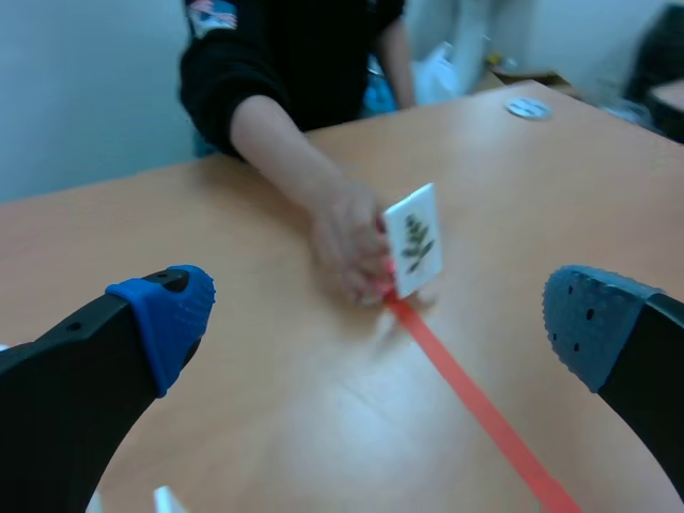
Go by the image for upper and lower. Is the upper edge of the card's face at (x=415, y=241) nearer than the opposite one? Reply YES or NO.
YES

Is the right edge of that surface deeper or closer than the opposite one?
Deeper

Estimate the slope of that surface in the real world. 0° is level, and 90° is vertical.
74°

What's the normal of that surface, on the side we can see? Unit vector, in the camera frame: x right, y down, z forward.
(0.65, 0.28, -0.71)

